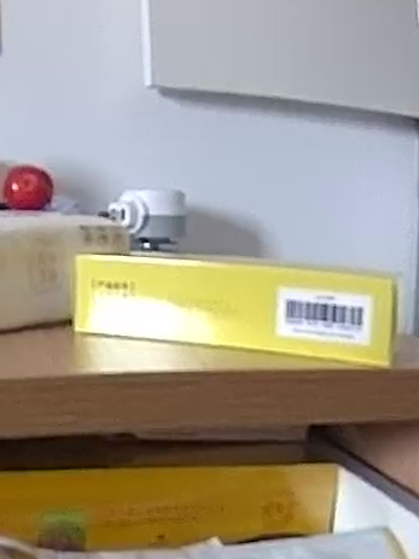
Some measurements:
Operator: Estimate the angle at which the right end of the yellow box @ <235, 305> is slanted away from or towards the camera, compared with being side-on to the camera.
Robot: towards by 14°
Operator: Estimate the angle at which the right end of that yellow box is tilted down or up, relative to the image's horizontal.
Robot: down by 8°
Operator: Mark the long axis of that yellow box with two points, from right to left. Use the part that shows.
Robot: <395, 329> and <73, 286>
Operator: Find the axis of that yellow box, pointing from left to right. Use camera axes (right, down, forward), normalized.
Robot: [0.96, 0.10, -0.27]
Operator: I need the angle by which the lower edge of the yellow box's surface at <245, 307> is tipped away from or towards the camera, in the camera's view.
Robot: away by 6°
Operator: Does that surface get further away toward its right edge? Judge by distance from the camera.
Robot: no
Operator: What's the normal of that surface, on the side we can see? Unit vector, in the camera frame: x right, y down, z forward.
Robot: [-0.28, 0.07, -0.96]
